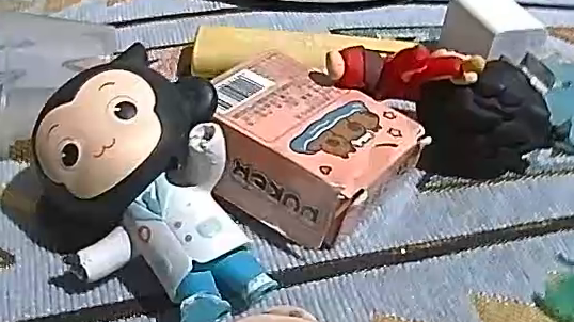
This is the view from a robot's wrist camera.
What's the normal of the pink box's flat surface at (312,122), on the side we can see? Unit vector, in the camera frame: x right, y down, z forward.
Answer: x=0.11, y=-0.76, z=-0.64
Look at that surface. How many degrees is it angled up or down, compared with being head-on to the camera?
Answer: 53 degrees up
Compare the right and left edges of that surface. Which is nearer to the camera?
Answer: Left
